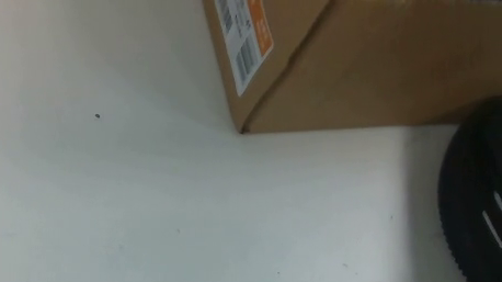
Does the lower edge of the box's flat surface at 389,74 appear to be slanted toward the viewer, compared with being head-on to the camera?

No

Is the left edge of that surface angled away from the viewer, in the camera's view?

No

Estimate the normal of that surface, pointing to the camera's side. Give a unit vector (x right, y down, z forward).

[0.24, 0.89, -0.40]

